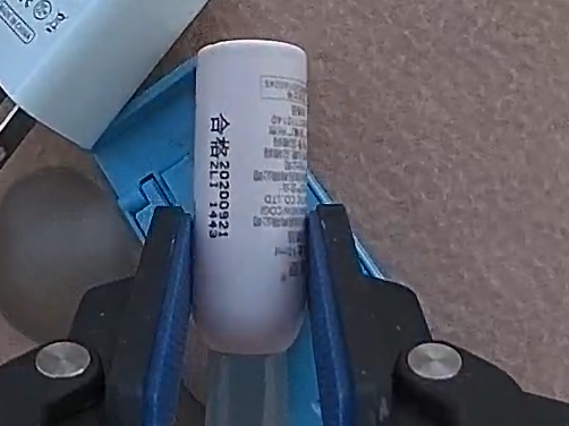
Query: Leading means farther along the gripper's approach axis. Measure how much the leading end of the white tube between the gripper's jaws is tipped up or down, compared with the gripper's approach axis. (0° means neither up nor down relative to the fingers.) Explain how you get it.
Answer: Ends: upper (248, 40); lower (249, 355)
Axis, lower to upper (right, down, forward): x=-0.01, y=-1.00, z=-0.05
Fingers: x=-0.05, y=-0.47, z=0.88
Result: up by 64 degrees
